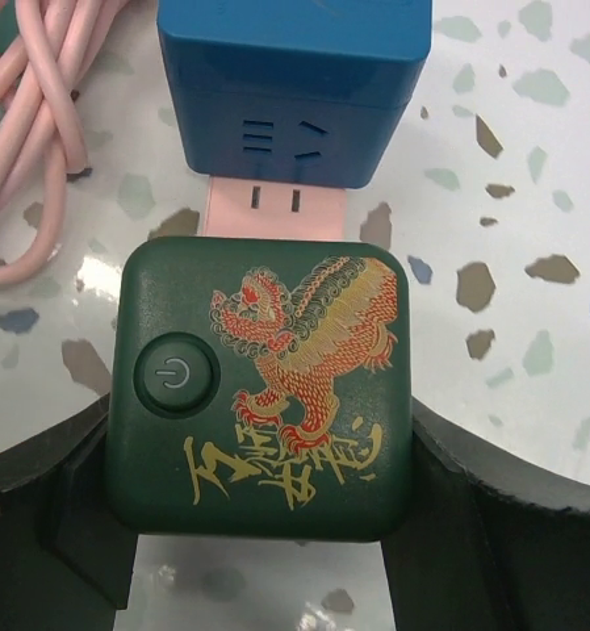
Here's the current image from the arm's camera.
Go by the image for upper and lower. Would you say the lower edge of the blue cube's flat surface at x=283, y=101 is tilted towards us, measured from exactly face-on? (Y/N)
N
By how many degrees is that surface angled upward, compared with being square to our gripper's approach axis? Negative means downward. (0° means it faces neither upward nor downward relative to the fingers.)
-27
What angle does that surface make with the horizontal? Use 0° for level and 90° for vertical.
89°
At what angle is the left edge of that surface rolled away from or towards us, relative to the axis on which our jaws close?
away by 4°
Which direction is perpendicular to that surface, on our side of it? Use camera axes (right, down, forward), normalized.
x=-0.06, y=0.97, z=-0.24
